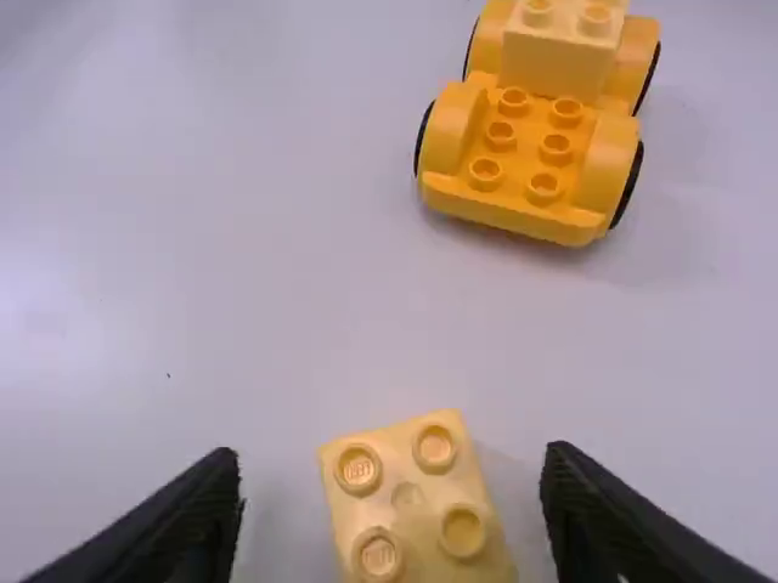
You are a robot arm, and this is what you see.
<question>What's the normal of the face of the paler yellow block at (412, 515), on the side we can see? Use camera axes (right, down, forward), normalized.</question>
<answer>(-0.04, -0.49, -0.87)</answer>
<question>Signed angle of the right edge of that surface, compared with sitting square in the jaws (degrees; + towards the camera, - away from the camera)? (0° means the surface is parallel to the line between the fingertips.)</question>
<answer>1</answer>
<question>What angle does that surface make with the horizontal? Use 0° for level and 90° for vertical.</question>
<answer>2°.</answer>
